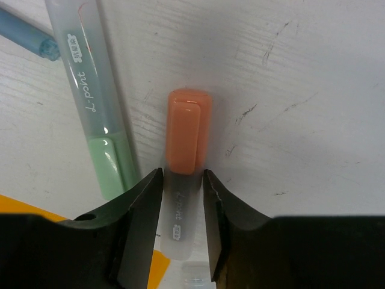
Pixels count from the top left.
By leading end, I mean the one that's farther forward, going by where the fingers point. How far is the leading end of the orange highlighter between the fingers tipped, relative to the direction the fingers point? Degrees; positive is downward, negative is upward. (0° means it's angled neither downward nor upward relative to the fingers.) -67
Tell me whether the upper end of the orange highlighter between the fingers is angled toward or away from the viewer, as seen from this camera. toward
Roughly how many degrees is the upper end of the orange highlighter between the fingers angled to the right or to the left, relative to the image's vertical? 5 degrees right
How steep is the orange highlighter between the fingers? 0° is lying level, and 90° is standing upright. 4 degrees
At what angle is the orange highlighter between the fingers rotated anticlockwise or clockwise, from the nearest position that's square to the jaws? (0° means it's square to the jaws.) 5 degrees clockwise
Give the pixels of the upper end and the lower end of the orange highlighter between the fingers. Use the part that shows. column 190, row 89 and column 176, row 259
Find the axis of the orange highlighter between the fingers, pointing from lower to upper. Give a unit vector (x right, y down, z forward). x=0.09, y=-0.89, z=-0.45
